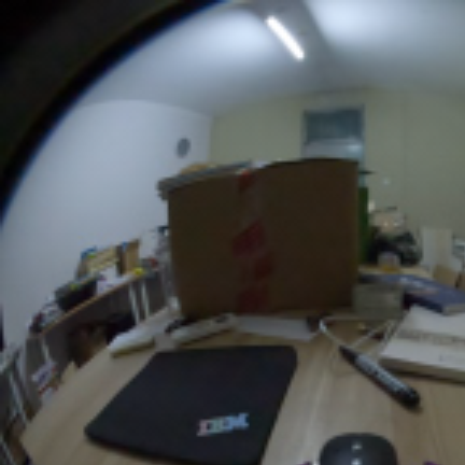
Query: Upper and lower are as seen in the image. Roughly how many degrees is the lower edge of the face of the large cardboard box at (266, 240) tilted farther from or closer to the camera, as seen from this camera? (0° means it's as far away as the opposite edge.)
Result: farther by 4 degrees
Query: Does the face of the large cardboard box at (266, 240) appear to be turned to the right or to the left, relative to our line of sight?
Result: left
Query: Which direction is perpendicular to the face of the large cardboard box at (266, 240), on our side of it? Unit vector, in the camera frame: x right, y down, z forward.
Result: [-0.36, 0.05, -0.93]
